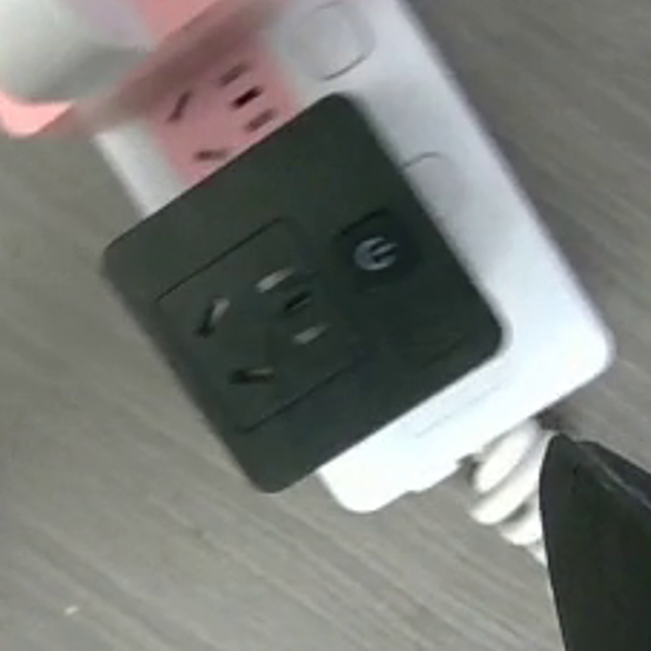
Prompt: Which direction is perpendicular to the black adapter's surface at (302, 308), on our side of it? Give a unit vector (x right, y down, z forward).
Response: [-0.03, 0.18, -0.98]

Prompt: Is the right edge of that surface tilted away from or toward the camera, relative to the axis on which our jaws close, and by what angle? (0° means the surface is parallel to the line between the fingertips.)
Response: 4 deg toward

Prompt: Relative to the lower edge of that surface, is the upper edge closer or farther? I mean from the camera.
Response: Closer

